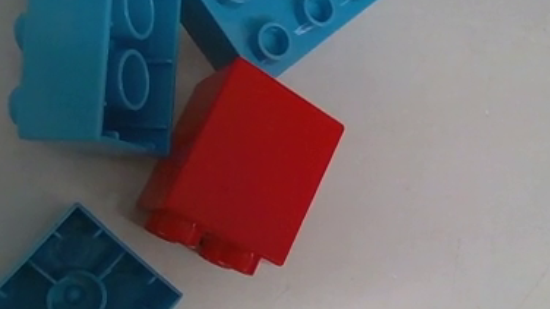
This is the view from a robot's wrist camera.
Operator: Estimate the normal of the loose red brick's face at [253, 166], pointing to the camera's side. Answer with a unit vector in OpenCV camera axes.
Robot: (0.41, -0.07, -0.91)
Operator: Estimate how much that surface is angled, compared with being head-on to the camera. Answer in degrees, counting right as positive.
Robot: 22
